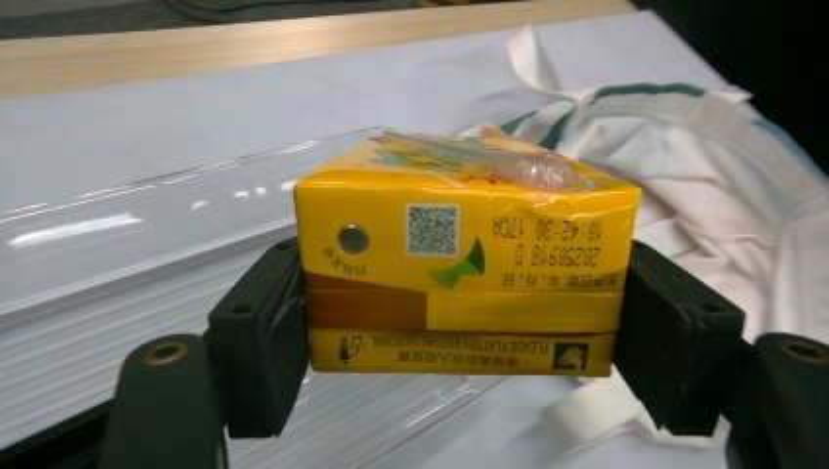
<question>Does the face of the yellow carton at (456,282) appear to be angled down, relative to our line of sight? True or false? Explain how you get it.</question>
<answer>Normal (right, down, forward): x=-0.03, y=0.32, z=-0.95
Result: True.</answer>
